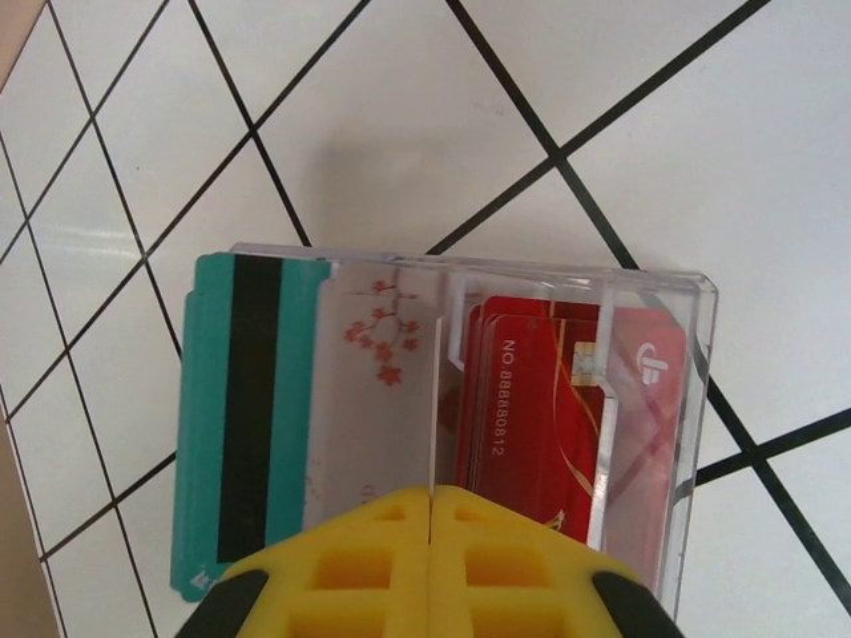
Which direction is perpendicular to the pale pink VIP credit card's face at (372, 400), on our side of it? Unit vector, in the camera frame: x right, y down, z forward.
x=-0.15, y=-0.01, z=-0.99
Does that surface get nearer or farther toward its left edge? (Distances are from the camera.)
farther
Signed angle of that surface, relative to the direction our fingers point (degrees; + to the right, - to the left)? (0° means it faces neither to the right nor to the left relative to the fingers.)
-9
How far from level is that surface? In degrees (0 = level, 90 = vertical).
23°
